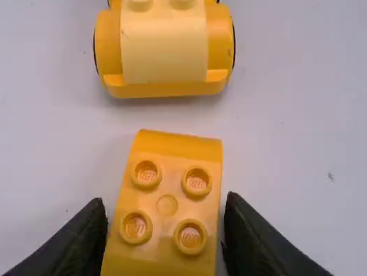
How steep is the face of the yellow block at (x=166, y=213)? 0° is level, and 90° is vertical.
1 deg

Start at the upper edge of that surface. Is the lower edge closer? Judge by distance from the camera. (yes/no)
Yes

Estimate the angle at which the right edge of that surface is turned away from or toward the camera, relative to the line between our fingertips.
3 deg toward

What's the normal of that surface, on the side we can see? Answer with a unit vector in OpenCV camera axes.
(0.01, -0.41, -0.91)

